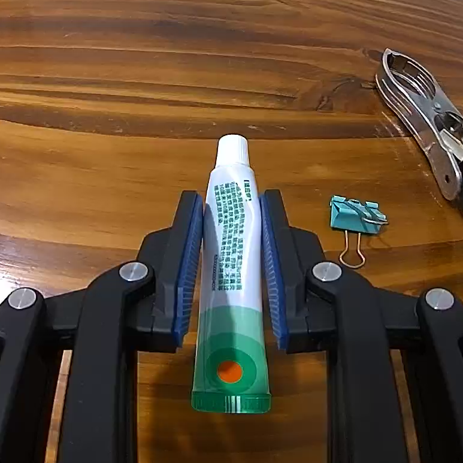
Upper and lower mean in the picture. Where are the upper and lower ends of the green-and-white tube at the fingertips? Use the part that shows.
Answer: x=231, y=135 and x=231, y=413
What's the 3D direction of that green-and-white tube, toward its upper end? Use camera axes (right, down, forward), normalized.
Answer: [0.00, -0.85, 0.53]
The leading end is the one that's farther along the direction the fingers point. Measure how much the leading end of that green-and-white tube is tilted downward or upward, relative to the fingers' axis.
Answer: up by 23°
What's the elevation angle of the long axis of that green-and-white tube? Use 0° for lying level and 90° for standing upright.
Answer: 8°
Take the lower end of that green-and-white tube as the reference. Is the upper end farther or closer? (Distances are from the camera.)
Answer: farther
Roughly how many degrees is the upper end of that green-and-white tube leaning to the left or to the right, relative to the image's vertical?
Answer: 0°
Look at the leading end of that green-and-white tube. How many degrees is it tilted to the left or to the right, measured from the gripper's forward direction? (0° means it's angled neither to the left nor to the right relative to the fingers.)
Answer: 0°
